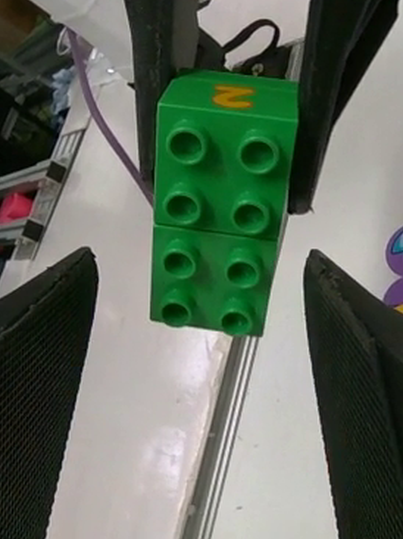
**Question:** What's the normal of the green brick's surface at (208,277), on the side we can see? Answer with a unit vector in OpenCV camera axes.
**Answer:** x=-0.11, y=0.55, z=-0.83

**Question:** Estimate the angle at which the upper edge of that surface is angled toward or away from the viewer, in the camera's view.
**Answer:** Toward by 34 degrees.

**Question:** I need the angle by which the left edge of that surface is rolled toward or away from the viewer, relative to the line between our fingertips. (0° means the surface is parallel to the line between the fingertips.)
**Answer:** Away by 4 degrees.

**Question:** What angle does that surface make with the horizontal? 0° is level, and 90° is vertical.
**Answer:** 67 degrees.

